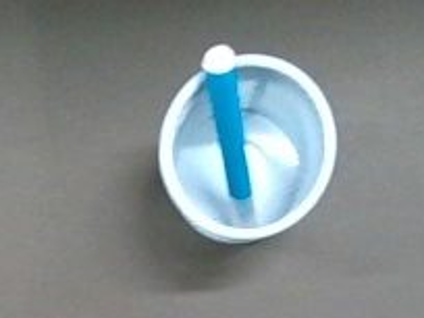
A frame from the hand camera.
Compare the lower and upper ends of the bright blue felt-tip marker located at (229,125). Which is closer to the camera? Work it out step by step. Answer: Ends: upper (217,46); lower (241,200)
Axis, lower to upper (right, down, forward): x=-0.15, y=-0.65, z=-0.74
Result: Upper.
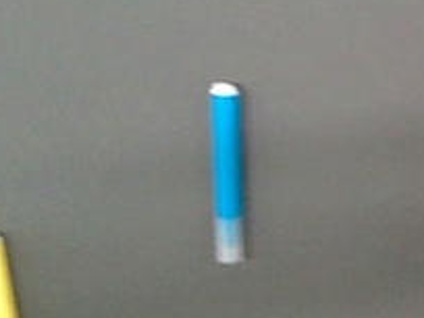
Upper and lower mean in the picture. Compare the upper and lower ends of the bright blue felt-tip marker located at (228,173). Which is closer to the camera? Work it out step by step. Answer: Ends: upper (227,84); lower (230,263)
Axis, lower to upper (right, down, forward): x=-0.03, y=-0.92, z=-0.38
Result: Upper.
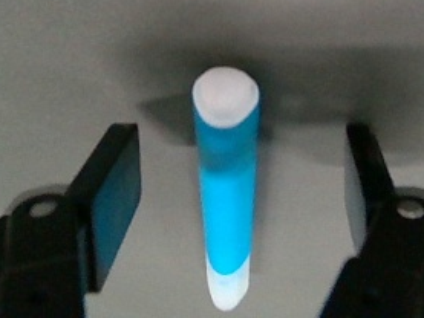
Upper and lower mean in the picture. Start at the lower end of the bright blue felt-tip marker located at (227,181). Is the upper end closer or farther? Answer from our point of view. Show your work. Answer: Ends: upper (227,67); lower (227,309)
Axis, lower to upper (right, down, forward): x=-0.02, y=-0.51, z=-0.86
Result: Closer.
